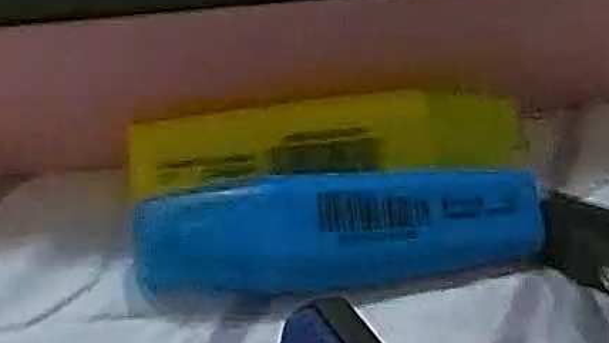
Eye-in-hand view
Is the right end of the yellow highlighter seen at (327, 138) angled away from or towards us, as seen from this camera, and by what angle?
away from us by 21 degrees

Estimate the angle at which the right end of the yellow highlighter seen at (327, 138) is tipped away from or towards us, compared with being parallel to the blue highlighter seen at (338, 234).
towards us by 1 degree

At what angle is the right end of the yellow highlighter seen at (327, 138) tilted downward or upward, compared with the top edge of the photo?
upward by 5 degrees

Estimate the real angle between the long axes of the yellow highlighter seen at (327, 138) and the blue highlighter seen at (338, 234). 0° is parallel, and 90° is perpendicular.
2 degrees

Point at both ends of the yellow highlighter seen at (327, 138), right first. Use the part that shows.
(527, 118) and (123, 154)

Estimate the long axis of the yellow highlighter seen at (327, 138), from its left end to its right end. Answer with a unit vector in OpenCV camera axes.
[0.95, -0.07, 0.31]

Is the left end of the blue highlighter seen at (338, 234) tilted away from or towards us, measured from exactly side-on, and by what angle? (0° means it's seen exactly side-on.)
towards us by 23 degrees

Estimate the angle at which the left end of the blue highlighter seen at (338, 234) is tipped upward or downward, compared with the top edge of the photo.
downward by 4 degrees

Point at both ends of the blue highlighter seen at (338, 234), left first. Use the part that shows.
(130, 246) and (543, 215)

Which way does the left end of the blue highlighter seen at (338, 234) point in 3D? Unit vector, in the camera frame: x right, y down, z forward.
[-0.94, 0.04, -0.33]

